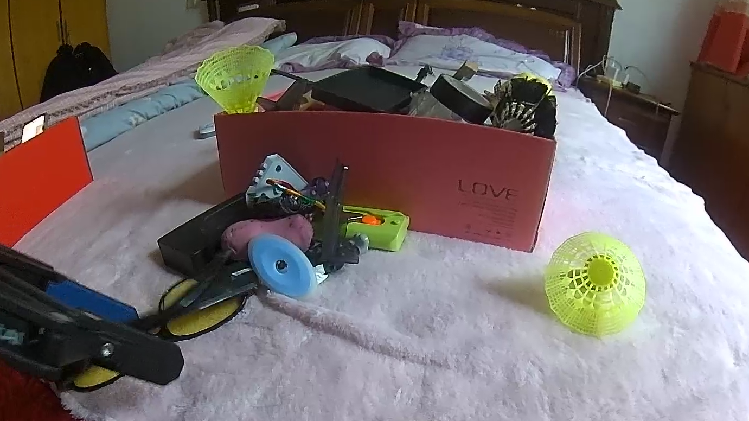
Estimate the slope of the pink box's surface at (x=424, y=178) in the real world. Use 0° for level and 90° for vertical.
89°

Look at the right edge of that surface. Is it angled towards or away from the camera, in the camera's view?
Towards the camera

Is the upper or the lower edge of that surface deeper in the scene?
The lower edge

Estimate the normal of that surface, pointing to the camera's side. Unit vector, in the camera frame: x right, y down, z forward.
(-0.31, 0.40, -0.86)

